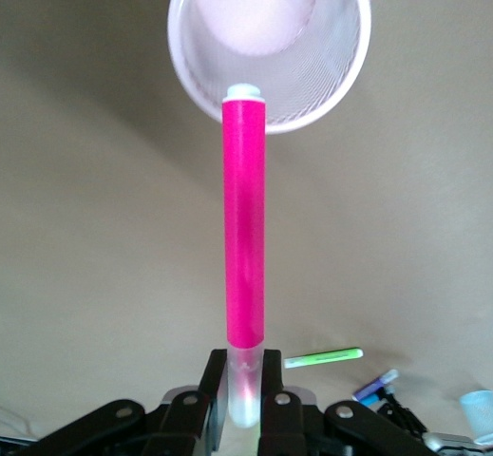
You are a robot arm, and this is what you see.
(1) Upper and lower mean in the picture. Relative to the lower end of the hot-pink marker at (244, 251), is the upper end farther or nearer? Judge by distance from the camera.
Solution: nearer
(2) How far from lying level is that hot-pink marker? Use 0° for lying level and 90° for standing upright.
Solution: 30°
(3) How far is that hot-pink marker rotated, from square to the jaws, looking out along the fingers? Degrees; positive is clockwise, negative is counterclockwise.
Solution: 3
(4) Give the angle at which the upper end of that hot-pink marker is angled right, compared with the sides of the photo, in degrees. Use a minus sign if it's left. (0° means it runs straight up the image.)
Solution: 1
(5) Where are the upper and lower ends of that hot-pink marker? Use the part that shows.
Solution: (245, 84) and (242, 427)
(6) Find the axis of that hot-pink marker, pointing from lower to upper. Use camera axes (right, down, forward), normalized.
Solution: (0.01, -0.96, -0.27)
